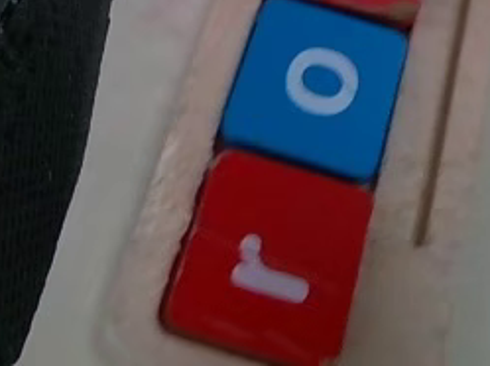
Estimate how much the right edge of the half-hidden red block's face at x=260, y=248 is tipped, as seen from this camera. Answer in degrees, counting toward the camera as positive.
-1
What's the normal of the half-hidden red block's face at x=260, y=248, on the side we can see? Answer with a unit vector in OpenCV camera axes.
[-0.01, -0.16, -0.99]
